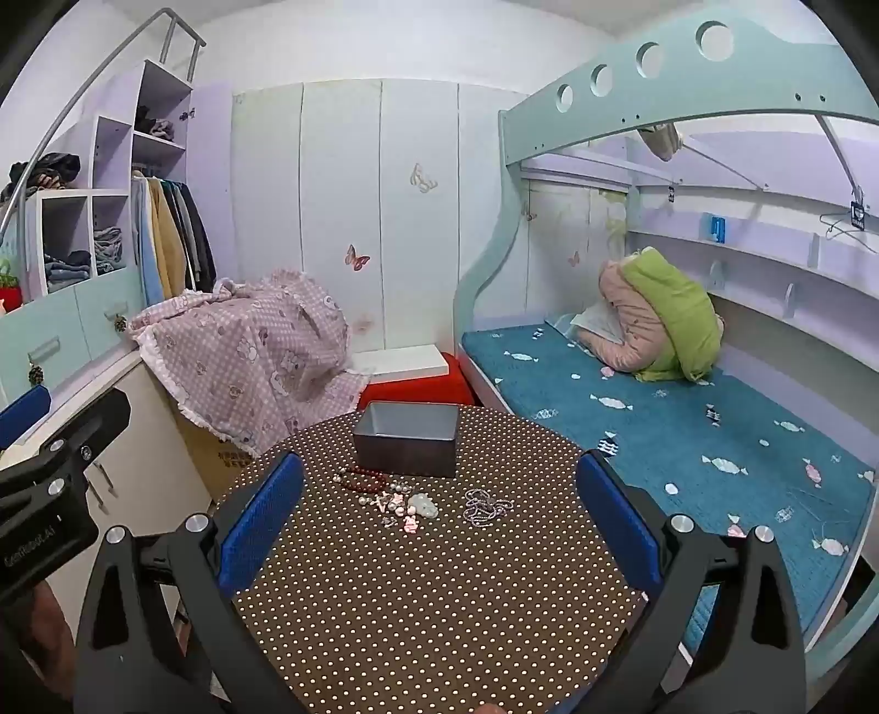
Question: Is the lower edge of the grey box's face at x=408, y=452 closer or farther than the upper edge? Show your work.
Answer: Normal (right, down, forward): x=-0.11, y=0.38, z=-0.92
Result: Farther

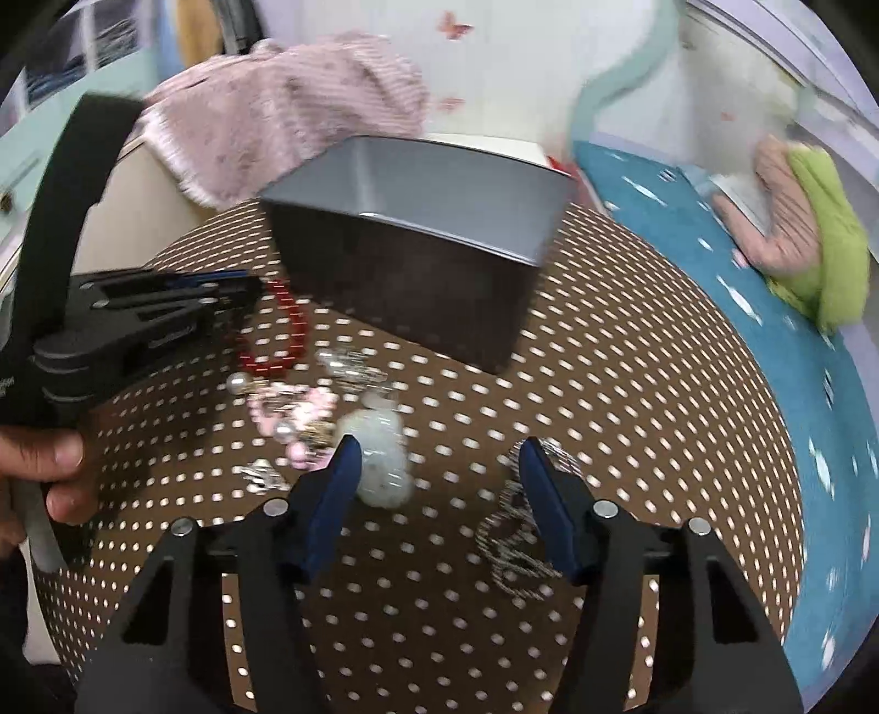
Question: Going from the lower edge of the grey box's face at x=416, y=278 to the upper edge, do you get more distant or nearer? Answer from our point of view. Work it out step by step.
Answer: Normal (right, down, forward): x=-0.43, y=0.73, z=-0.53
Result: Nearer

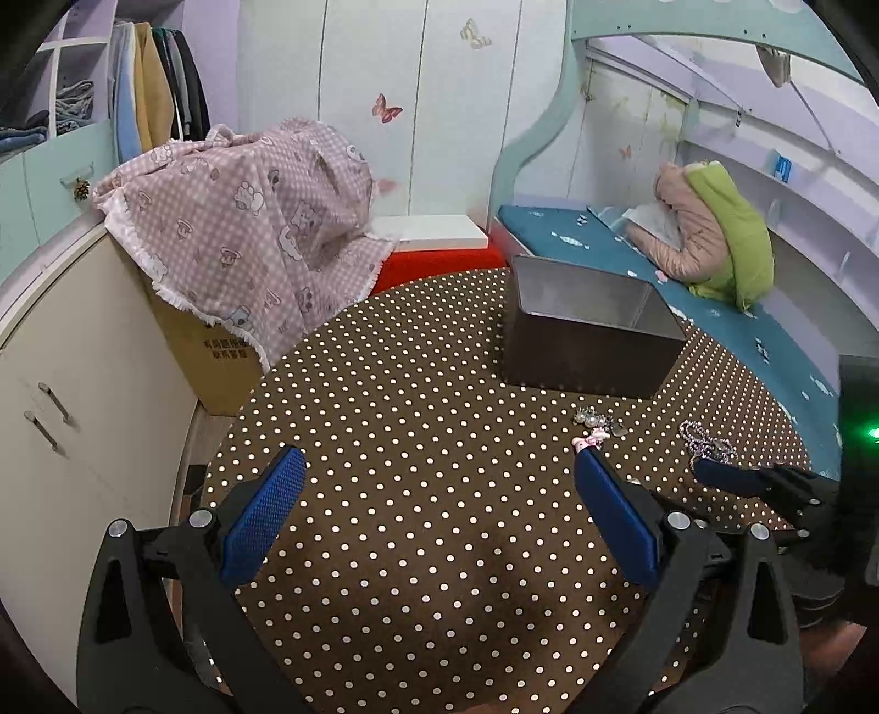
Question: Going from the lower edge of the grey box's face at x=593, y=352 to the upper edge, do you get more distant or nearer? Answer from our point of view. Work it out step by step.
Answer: Normal (right, down, forward): x=-0.13, y=0.66, z=-0.74
Result: Nearer

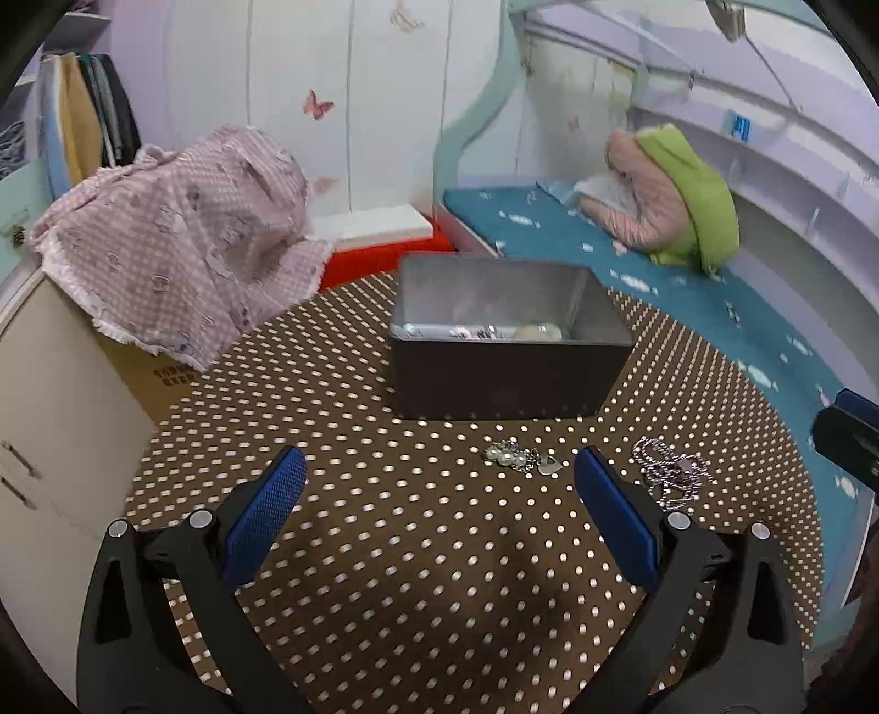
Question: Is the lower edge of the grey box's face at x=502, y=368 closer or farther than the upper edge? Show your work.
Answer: Normal (right, down, forward): x=0.01, y=0.69, z=-0.72
Result: Farther

